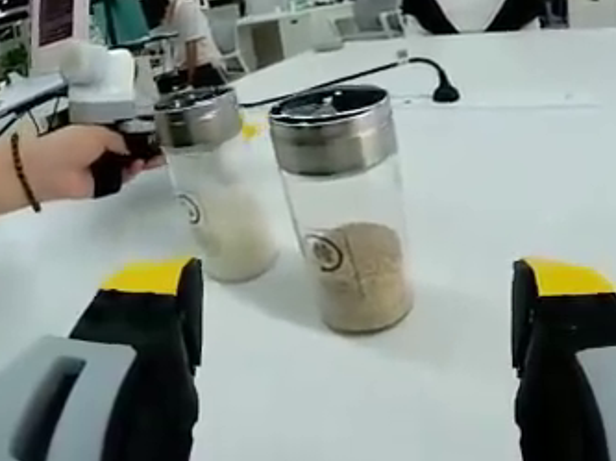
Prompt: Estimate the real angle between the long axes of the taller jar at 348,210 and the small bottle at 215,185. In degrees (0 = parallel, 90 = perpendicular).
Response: 2 degrees

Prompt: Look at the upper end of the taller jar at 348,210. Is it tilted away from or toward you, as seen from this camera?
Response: toward

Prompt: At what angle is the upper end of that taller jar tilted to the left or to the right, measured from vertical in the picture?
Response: left by 9 degrees

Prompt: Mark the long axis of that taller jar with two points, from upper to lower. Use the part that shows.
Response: 330,88 and 368,331

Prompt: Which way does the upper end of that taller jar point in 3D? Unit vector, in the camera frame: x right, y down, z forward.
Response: x=-0.17, y=-0.83, z=-0.54

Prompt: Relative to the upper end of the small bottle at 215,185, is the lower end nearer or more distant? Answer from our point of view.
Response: more distant

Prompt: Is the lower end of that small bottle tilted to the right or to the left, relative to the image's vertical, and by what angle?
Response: right by 17 degrees

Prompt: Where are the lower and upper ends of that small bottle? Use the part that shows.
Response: 248,279 and 188,89

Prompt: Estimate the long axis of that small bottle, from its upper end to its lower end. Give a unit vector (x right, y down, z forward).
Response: x=0.20, y=0.82, z=0.53

